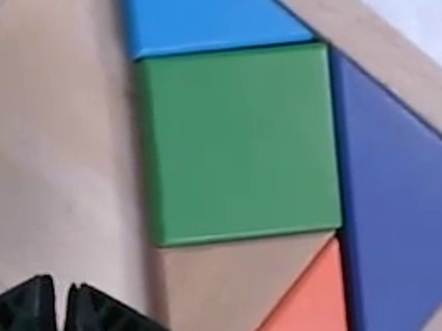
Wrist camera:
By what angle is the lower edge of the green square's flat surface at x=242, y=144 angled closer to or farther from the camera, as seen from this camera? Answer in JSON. {"direction": "closer", "degrees": 3}
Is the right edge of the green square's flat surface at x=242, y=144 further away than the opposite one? yes
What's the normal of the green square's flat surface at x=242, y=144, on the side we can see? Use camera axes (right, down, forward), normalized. (0.21, -0.03, -0.98)
